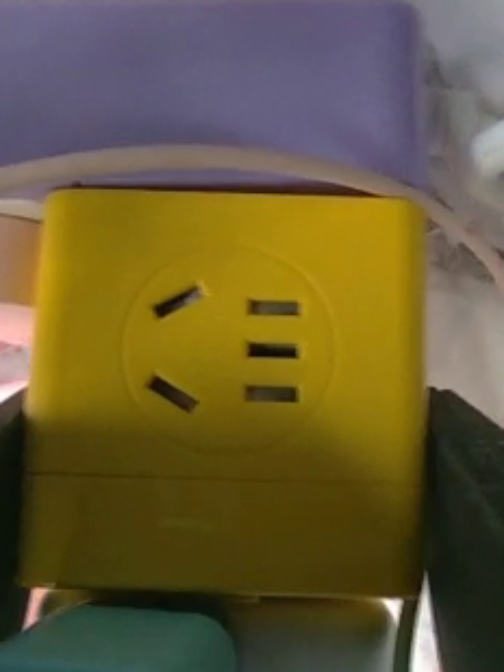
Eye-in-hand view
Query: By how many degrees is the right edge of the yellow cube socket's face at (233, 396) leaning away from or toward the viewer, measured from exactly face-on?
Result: 2 degrees toward the viewer.
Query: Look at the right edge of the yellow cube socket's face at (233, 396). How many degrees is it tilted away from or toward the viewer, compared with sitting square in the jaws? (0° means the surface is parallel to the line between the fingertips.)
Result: 1 degree away from the viewer.
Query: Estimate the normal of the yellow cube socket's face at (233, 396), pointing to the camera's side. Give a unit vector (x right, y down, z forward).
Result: [-0.02, -0.18, -0.98]
